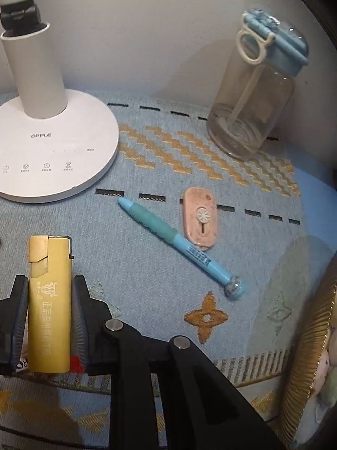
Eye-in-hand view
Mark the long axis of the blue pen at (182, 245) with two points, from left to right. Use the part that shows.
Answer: (118, 199) and (242, 294)
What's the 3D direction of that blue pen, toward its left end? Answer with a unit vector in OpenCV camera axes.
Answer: (-0.82, -0.57, -0.02)
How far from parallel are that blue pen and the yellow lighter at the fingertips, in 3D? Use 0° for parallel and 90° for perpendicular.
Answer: 50°
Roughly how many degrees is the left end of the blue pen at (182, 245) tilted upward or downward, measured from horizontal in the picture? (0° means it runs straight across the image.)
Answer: 38° upward
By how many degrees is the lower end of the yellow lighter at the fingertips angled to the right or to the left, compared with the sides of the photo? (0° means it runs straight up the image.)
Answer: 1° to the left
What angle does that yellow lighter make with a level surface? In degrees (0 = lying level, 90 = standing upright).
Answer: 2°
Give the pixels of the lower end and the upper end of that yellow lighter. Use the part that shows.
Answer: (48, 374) and (52, 235)
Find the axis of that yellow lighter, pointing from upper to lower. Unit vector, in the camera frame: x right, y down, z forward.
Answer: (0.15, 0.94, -0.30)
